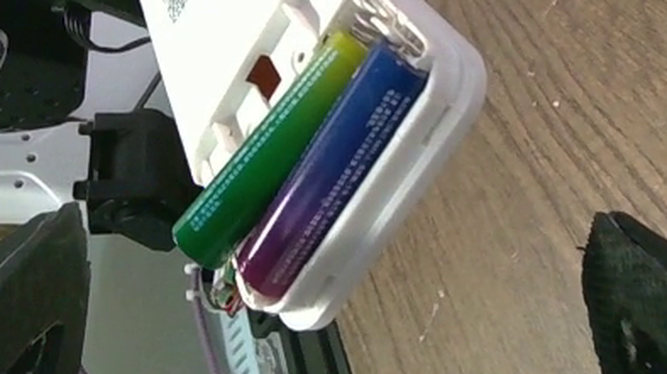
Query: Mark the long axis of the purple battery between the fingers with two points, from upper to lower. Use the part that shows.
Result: (x=406, y=58) and (x=250, y=289)
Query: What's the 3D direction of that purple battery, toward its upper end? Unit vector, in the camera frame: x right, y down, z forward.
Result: [0.52, -0.75, -0.41]
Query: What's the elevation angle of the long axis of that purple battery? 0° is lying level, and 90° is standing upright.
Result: 2°
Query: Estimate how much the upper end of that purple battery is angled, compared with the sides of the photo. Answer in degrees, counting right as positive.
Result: 34
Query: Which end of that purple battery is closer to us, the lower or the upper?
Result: upper
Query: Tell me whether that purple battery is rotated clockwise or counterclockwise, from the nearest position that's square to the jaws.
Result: clockwise
